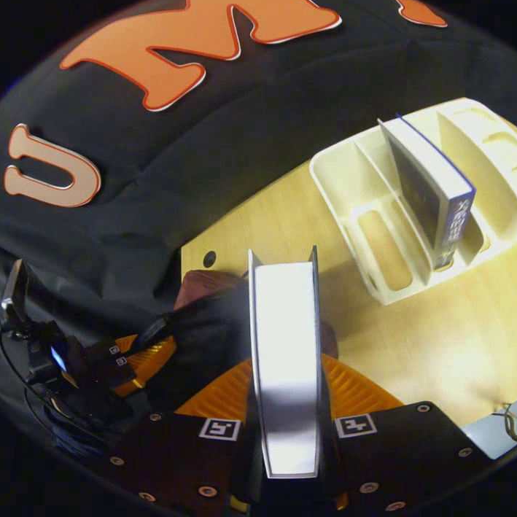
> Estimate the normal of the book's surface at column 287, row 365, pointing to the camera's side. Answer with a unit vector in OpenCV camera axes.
[-0.19, -0.28, -0.94]
